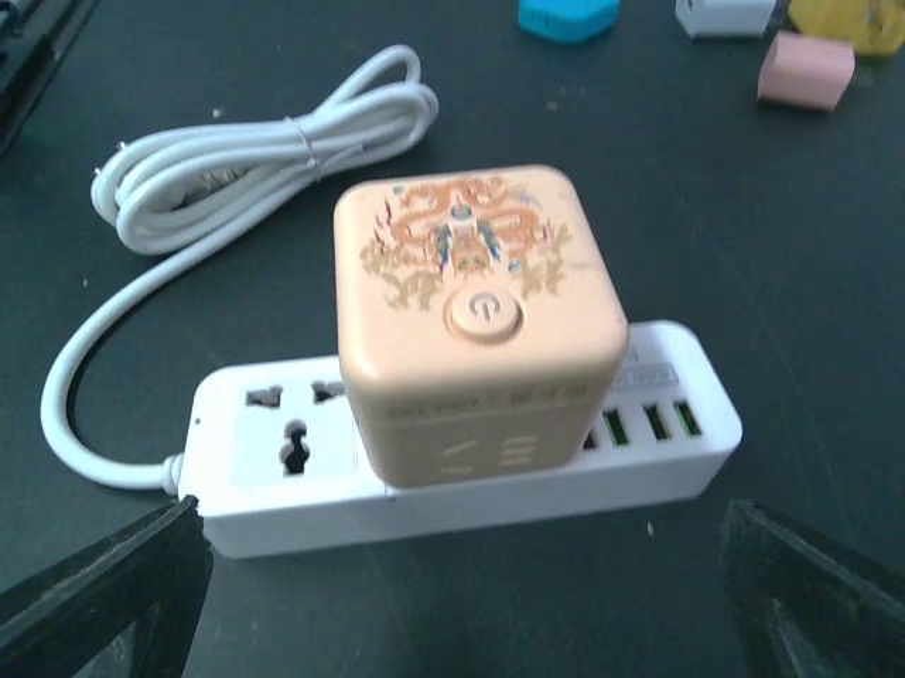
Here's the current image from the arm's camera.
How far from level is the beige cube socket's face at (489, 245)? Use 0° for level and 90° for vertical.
6 degrees
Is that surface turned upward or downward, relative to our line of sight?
up
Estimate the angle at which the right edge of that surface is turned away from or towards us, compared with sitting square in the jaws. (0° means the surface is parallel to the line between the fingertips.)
2 degrees away
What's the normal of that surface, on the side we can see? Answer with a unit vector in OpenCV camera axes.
x=0.03, y=-0.56, z=-0.83
